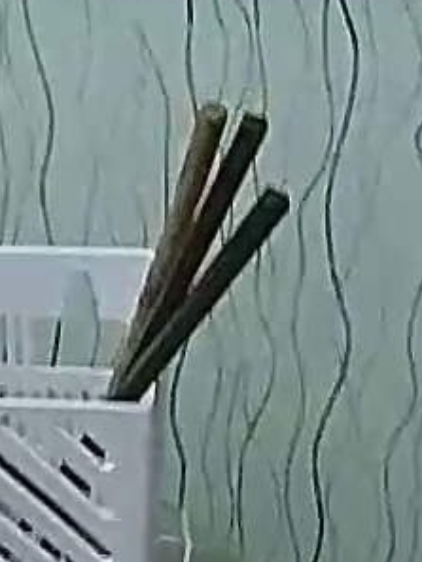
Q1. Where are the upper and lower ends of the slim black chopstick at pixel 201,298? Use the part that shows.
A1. 284,192 and 117,403

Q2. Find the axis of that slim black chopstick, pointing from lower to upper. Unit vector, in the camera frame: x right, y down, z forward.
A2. (0.48, -0.60, -0.64)

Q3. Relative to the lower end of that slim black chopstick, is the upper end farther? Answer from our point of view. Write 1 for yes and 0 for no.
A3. 0

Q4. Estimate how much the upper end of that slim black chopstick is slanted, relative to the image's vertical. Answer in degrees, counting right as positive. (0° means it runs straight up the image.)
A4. 38

